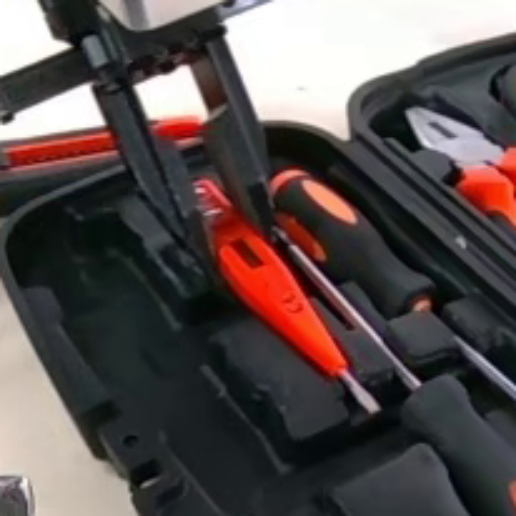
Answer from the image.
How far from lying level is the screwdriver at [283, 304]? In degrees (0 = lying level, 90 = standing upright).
1°

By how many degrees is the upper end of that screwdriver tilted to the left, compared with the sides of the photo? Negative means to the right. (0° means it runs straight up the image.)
39

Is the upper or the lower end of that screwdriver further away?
The upper end

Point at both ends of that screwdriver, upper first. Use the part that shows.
[190, 189] and [372, 415]

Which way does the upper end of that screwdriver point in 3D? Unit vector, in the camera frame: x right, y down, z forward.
[-0.47, -0.56, 0.68]

